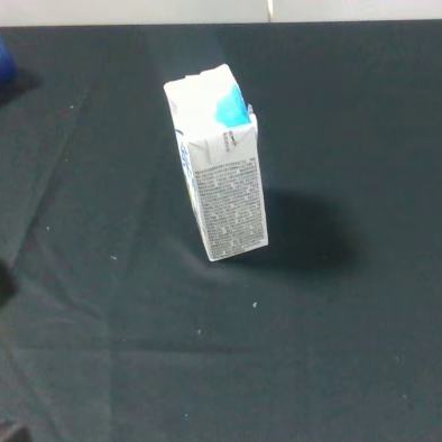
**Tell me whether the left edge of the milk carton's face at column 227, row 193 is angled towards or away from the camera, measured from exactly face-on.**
Towards the camera.

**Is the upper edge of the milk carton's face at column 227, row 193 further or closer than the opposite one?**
Closer.

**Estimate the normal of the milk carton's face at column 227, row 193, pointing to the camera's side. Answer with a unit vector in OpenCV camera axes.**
[0.26, 0.70, -0.67]

